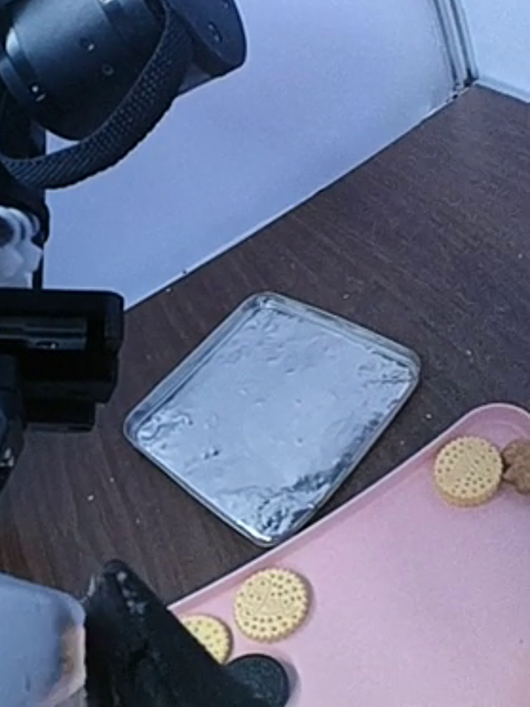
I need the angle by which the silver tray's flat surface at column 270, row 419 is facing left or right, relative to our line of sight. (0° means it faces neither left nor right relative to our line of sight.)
Left by 16 degrees.
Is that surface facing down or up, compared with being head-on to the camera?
Up.
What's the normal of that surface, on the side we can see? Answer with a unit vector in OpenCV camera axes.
[-0.25, -0.66, -0.71]
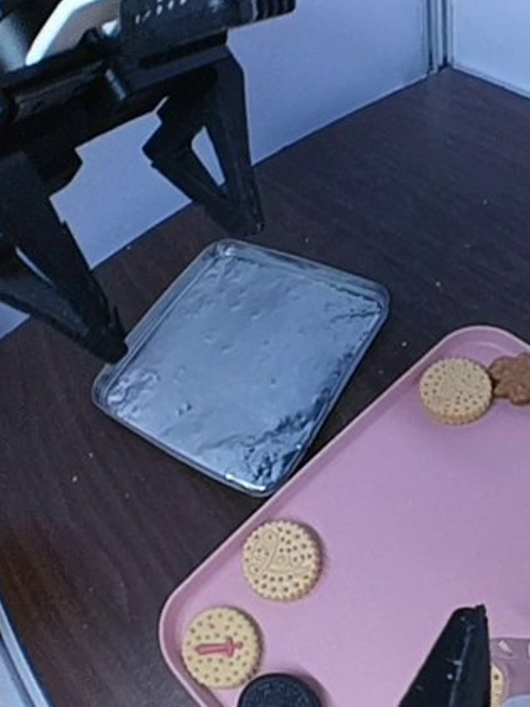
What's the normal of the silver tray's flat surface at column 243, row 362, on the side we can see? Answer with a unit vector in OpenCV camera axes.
[-0.29, -0.60, -0.74]
